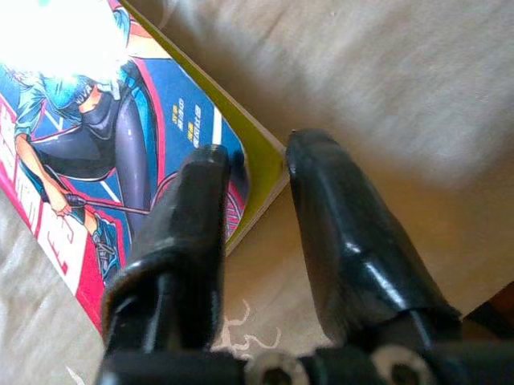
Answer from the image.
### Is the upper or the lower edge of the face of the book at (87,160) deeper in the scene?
Lower.

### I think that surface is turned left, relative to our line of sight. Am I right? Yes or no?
Yes.

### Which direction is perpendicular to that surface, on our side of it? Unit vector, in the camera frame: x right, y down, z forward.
[-0.46, 0.24, -0.86]

